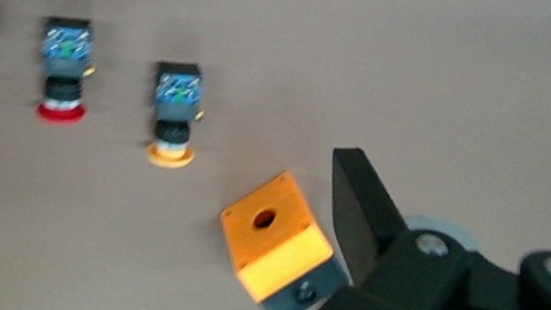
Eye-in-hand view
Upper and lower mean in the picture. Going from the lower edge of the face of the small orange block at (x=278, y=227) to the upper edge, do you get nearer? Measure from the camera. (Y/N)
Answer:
N
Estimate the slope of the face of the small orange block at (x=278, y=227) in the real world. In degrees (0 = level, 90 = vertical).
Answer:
89°
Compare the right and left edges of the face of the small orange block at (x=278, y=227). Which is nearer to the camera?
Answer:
right
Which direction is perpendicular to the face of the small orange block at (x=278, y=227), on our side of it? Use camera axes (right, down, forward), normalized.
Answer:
x=-0.46, y=-0.68, z=-0.57
